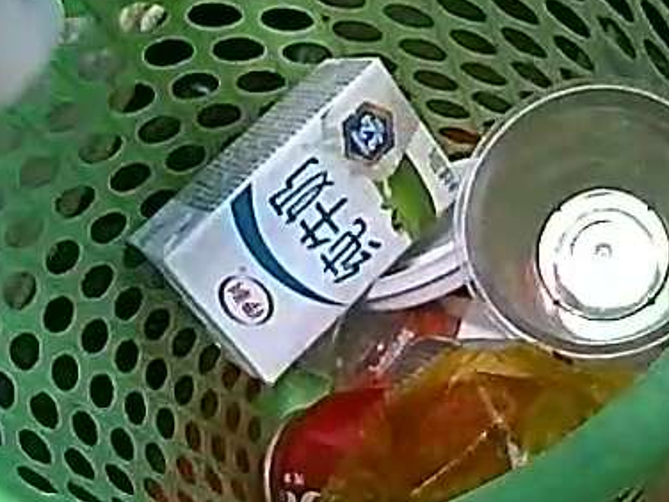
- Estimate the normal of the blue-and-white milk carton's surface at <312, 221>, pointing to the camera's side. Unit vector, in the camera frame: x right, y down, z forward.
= [0.41, 0.15, -0.90]
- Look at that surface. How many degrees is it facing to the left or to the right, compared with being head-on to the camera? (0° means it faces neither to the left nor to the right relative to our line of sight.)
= right by 23 deg
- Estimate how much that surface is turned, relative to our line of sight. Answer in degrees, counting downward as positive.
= 8
